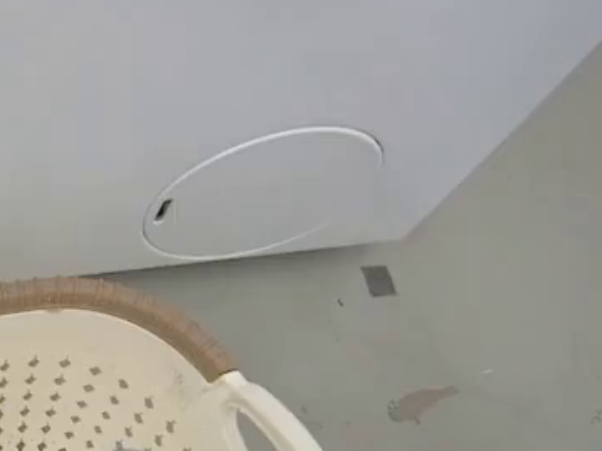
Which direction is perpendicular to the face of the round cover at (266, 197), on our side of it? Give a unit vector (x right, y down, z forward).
(0.28, 0.86, -0.43)
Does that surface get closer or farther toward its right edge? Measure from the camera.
farther
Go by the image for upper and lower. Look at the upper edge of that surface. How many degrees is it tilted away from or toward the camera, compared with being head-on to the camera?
toward the camera by 61°
